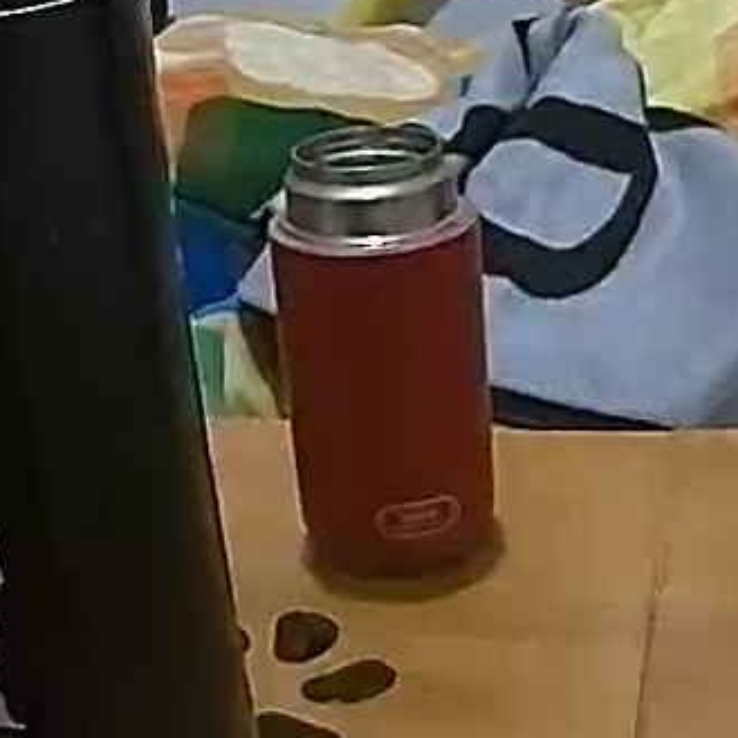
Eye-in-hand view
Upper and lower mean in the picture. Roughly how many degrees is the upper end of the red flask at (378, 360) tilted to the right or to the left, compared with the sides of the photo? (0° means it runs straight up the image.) To the left by 5 degrees
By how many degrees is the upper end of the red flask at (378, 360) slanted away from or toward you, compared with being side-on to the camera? Toward me by 21 degrees
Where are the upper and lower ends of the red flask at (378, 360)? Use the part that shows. (359, 127) and (397, 593)
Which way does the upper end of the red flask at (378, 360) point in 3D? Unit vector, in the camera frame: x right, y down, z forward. x=-0.07, y=-0.93, z=-0.36
